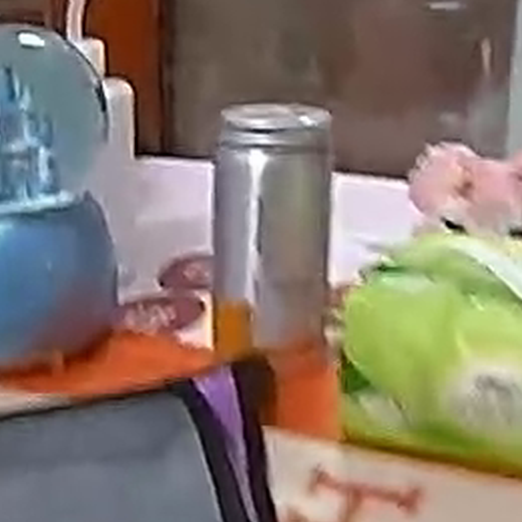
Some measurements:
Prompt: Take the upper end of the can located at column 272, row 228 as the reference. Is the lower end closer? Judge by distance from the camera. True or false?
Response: False

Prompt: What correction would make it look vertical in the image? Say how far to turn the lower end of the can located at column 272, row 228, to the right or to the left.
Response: Turn it to the right by 1 degree

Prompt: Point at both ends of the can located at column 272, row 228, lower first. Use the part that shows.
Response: column 271, row 351 and column 275, row 105

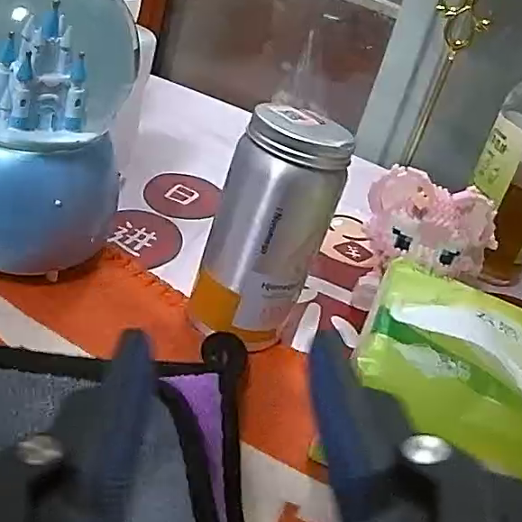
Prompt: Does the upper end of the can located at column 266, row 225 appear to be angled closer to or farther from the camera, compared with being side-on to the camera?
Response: Closer to the camera

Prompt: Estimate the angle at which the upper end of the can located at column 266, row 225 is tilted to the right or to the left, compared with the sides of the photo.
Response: To the right by 19 degrees

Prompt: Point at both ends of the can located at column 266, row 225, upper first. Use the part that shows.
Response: column 305, row 109 and column 226, row 341

